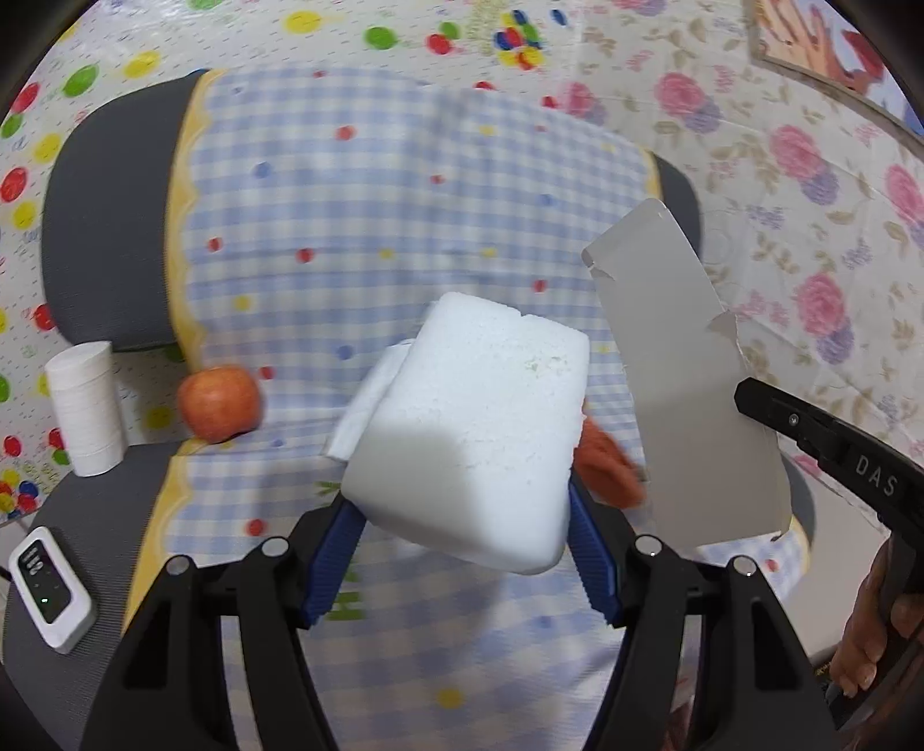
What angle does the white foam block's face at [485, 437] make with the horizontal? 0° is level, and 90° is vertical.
20°.
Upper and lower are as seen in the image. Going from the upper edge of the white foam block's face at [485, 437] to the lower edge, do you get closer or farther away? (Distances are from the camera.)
Closer.
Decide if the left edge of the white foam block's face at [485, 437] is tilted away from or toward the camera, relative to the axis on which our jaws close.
Toward.
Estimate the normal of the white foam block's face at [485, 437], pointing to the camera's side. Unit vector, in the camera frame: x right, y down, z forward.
x=0.16, y=-0.64, z=-0.75
